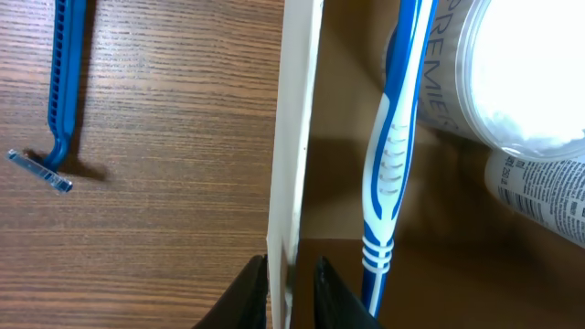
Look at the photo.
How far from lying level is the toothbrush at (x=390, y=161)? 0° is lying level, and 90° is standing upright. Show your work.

Ends: upper (x=414, y=0); lower (x=365, y=314)
Axis, lower to upper (right, down, forward): (0.08, -0.97, -0.22)
Up: (0.10, 0.27, -0.96)
Result: 3 degrees.

